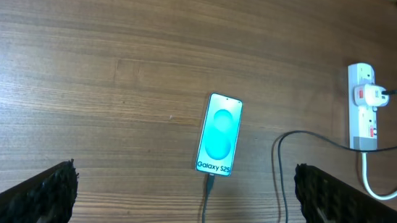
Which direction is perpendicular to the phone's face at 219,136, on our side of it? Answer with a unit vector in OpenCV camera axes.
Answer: [0.29, -0.08, -0.95]
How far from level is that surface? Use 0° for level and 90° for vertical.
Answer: 2 degrees
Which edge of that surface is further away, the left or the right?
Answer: right
